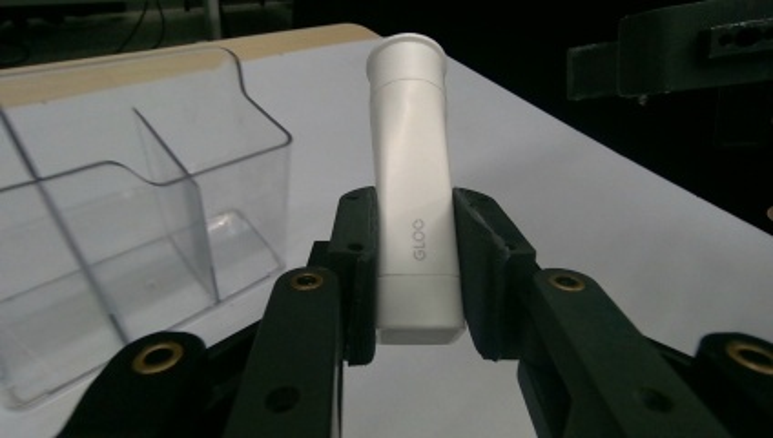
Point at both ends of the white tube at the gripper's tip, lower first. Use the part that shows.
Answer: (x=424, y=343) and (x=402, y=33)
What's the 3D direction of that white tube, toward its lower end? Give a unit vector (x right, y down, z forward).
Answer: x=0.05, y=0.95, z=-0.31
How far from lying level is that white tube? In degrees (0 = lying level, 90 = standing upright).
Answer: 26 degrees
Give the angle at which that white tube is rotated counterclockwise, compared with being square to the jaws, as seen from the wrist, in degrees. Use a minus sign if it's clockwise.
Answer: 3
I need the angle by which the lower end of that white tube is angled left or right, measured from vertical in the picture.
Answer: right by 4 degrees
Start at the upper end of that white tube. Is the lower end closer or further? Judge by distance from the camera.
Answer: closer
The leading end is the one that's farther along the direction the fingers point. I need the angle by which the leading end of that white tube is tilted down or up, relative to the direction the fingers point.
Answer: up by 55 degrees
